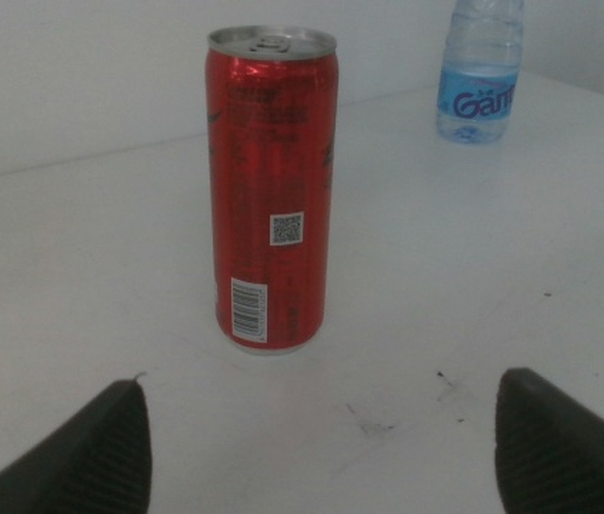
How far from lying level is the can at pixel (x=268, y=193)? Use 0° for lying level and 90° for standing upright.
87 degrees
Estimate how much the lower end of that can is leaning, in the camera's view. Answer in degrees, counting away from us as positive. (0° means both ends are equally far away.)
31
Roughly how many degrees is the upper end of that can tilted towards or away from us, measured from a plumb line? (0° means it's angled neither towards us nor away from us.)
towards by 3 degrees
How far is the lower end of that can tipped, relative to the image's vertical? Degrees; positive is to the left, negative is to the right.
-1
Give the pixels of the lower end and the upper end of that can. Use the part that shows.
(x=271, y=350) and (x=264, y=26)
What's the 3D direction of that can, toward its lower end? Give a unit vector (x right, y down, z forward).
(-0.01, 0.83, 0.56)
